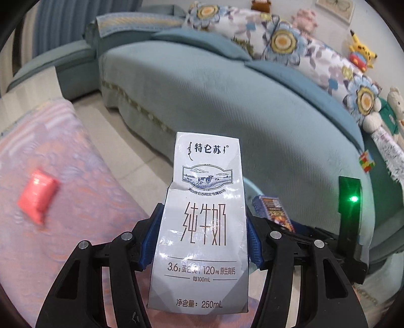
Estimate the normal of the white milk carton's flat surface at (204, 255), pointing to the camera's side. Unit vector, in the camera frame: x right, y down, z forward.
(0.02, -0.68, -0.73)
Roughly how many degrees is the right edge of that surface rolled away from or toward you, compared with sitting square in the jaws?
1° away from me
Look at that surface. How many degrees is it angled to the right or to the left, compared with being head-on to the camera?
2° to the right
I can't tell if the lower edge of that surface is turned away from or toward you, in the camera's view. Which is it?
toward me
